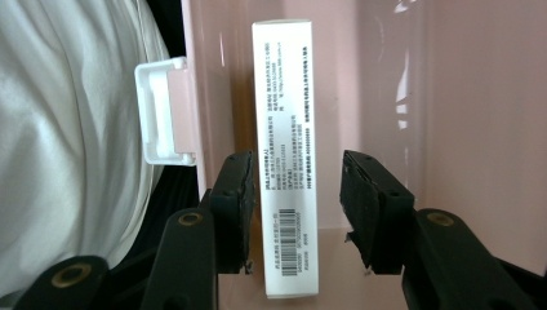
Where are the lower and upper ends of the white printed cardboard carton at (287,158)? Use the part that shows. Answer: (289,299) and (284,20)
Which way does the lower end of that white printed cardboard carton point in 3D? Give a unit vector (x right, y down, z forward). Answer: [0.02, 0.99, 0.13]
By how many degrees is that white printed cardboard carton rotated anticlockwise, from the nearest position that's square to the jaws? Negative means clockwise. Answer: 2
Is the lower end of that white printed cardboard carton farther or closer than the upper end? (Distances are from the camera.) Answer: farther
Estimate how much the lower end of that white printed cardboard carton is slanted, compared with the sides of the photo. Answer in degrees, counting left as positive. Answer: -1
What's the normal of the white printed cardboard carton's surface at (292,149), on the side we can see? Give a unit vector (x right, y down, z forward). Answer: [-0.01, 0.12, -0.99]
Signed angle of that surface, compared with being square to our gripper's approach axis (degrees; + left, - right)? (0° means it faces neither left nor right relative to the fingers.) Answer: 1
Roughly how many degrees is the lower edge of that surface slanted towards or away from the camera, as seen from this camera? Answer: 6 degrees away
